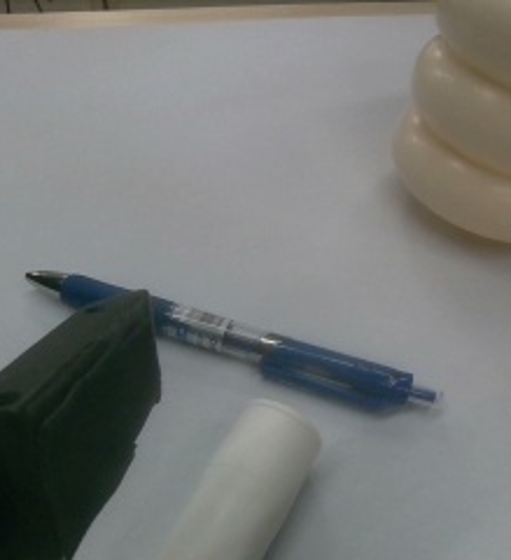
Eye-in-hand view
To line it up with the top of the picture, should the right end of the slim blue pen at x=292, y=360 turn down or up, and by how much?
turn it 19° up

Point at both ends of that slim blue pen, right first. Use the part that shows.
x=435, y=408 and x=147, y=311

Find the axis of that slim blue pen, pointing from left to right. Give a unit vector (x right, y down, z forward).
(0.92, 0.30, -0.24)

